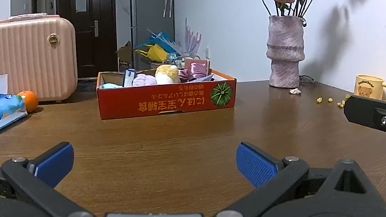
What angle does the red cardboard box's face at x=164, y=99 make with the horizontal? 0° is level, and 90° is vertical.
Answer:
88°
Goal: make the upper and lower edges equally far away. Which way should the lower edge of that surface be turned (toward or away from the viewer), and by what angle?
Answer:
turn it 18° toward the viewer
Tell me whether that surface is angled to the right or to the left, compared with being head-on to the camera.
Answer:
right
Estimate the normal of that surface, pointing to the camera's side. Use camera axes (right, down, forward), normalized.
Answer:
[0.33, 0.34, -0.88]
